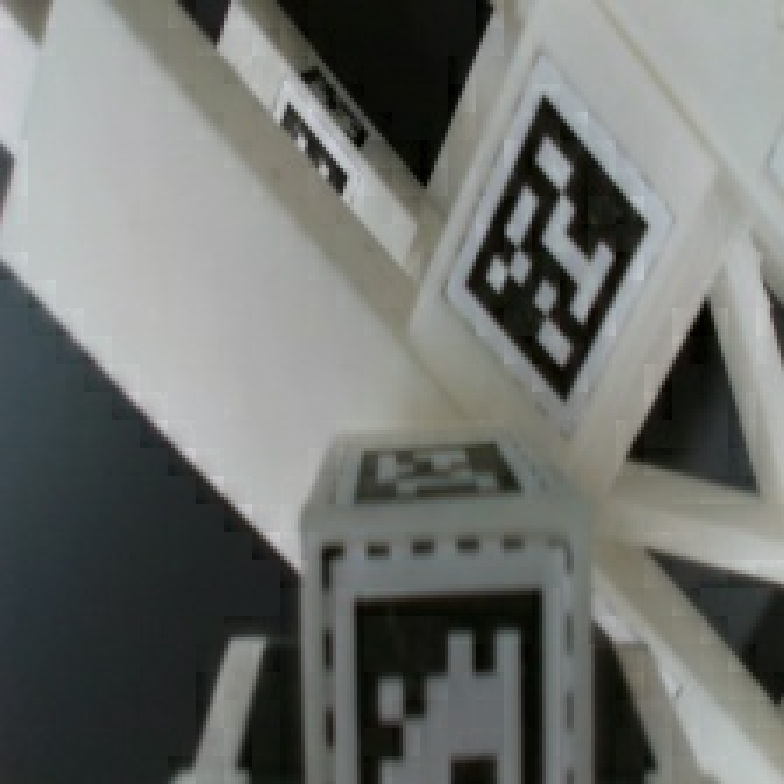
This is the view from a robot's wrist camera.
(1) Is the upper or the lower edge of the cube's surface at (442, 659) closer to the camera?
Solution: Upper.
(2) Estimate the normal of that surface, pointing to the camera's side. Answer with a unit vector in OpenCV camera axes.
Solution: x=-0.01, y=0.12, z=-0.99
